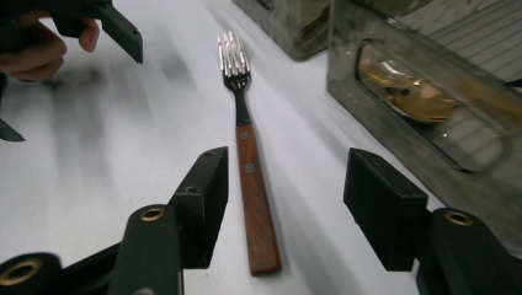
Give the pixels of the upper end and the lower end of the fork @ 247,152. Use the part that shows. 228,32 and 267,273
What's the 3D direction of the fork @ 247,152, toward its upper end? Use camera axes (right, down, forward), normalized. [-0.16, -0.76, 0.63]
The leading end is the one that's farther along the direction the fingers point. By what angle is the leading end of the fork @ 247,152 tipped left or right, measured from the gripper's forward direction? 11 deg left
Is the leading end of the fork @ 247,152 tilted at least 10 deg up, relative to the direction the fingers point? Yes
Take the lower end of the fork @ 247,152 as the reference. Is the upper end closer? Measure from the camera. No
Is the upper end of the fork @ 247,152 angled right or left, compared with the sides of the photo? Left
